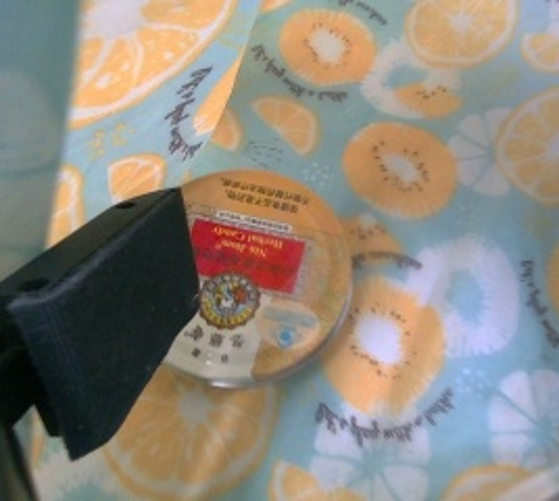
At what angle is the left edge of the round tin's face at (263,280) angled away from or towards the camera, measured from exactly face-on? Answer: 6° away
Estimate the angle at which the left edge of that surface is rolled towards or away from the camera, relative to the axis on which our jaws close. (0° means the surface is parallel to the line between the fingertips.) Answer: 7° towards
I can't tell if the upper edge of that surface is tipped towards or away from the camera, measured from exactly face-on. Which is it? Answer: away
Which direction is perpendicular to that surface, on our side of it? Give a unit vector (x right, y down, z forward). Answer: x=-0.06, y=-0.39, z=-0.92
